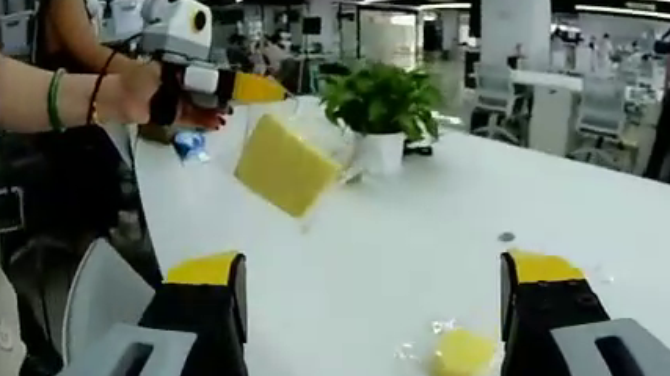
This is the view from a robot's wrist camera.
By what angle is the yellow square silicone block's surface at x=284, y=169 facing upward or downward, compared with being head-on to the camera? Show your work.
Normal (right, down, forward): x=-0.14, y=0.11, z=-0.98
Result: downward by 3 deg
